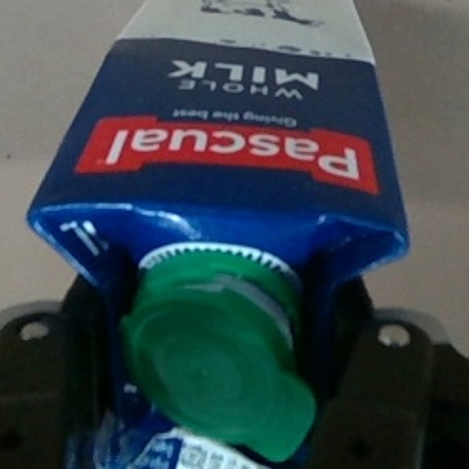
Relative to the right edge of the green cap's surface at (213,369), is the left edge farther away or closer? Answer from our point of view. farther away
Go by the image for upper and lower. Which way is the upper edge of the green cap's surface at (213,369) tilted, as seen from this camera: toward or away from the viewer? toward
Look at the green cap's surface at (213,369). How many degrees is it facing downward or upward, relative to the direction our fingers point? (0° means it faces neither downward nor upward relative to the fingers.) down by 7 degrees
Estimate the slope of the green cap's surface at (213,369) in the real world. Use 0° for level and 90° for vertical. 8 degrees
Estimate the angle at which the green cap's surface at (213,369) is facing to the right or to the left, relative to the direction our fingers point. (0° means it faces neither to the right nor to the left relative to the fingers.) left by 8 degrees
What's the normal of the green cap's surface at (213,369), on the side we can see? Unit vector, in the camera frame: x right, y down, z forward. x=-0.19, y=0.46, z=-0.87
